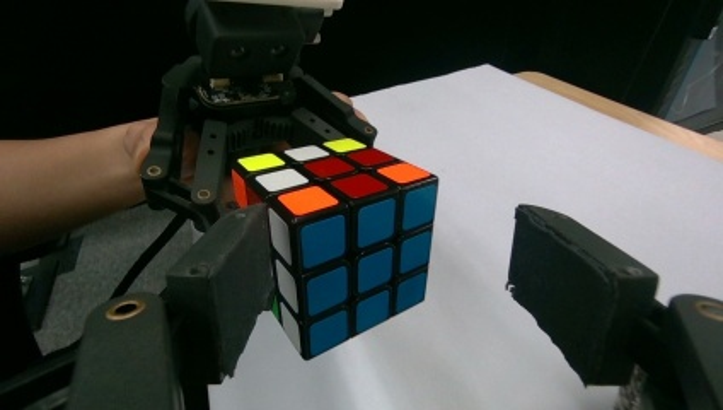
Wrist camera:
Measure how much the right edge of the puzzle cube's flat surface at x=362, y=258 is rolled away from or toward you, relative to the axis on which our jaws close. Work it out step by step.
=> Normal (right, down, forward): [0.52, 0.33, -0.79]
Line between the fingertips: [1.00, 0.01, 0.01]
Result: away by 31°
